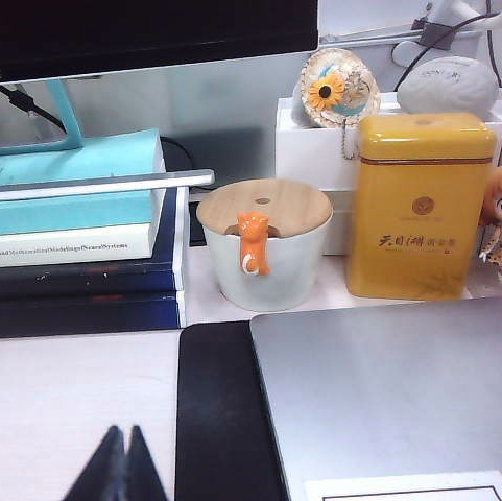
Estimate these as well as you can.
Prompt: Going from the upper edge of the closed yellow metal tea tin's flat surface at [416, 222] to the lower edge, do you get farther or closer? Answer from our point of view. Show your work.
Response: Normal (right, down, forward): (-0.12, 0.48, -0.87)
Result: farther

